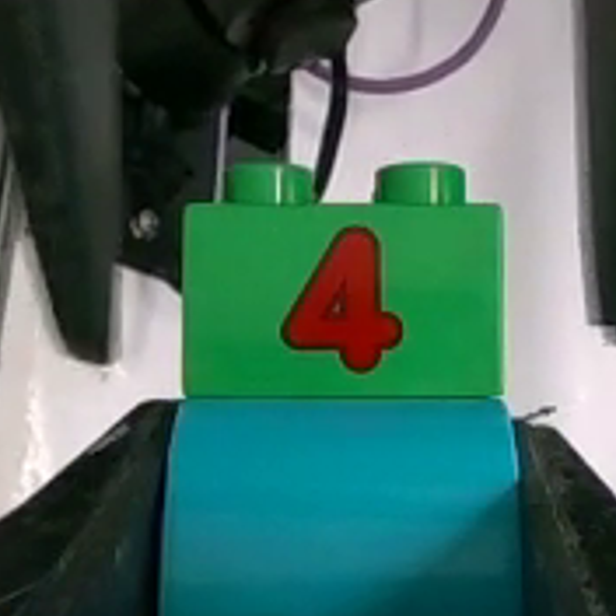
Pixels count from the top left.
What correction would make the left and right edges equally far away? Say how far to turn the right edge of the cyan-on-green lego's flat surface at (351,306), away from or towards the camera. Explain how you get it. Normal (right, down, forward): x=0.00, y=-0.06, z=-1.00
Result: Turn it 2° towards the camera.
